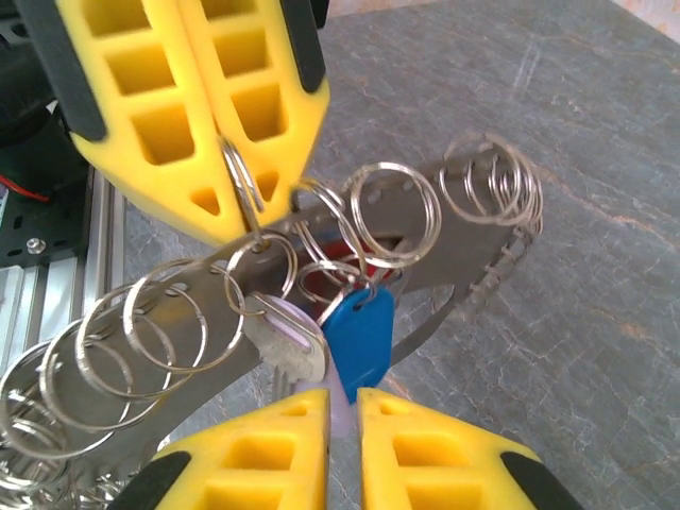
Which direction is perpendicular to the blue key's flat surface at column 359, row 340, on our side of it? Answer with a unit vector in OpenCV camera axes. x=0.53, y=0.43, z=-0.73
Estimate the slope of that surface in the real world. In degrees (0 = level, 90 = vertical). 71 deg
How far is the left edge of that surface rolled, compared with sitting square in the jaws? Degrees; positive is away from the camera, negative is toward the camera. -32
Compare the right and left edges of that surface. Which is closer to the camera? Left
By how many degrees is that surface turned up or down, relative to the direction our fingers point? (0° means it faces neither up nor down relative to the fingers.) Down by 4 deg
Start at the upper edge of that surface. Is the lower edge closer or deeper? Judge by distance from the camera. Deeper
